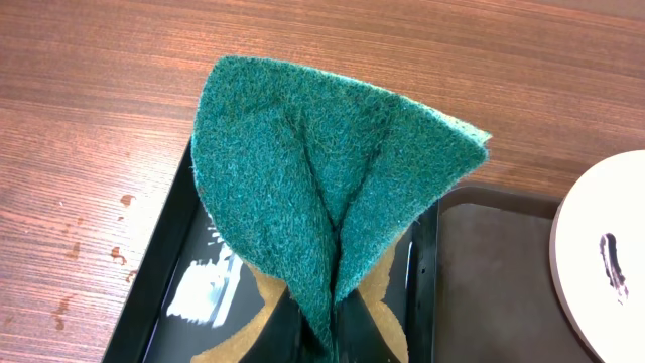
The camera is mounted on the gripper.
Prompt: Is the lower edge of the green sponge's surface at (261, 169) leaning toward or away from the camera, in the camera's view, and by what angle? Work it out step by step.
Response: Normal (right, down, forward): [-0.10, 0.16, -0.98]
Result: Away by 8°

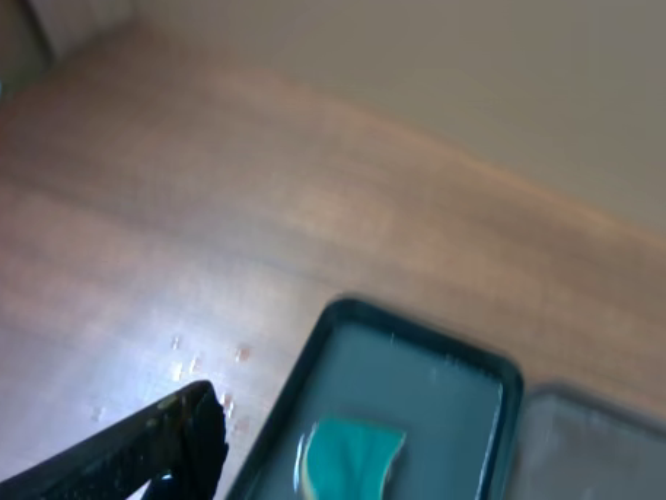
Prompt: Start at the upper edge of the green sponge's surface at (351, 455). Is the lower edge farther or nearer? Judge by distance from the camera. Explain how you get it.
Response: Normal (right, down, forward): [0.04, -0.51, -0.86]
Result: Nearer

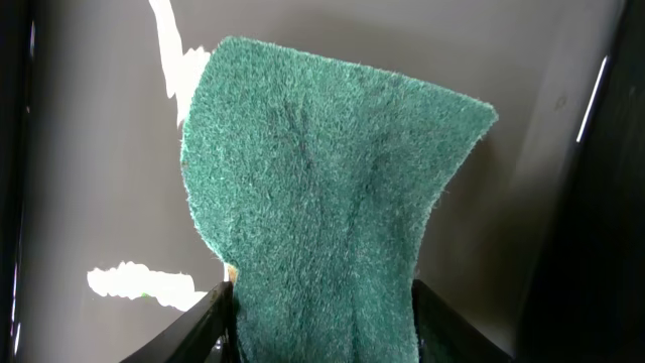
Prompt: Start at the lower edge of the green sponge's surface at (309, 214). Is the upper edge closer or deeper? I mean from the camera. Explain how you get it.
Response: Normal (right, down, forward): [0.00, 0.11, -0.99]
Result: Closer

